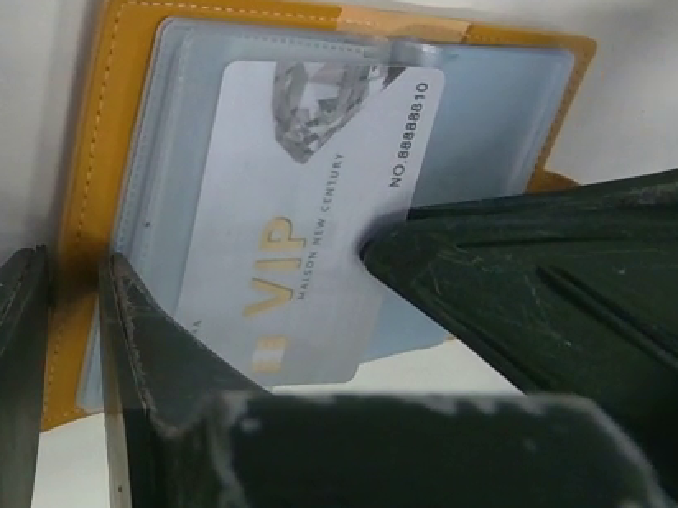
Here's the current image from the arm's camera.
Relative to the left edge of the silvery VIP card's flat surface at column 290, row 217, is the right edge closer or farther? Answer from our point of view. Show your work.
Normal (right, down, forward): (0.61, 0.47, -0.63)
Result: Farther.
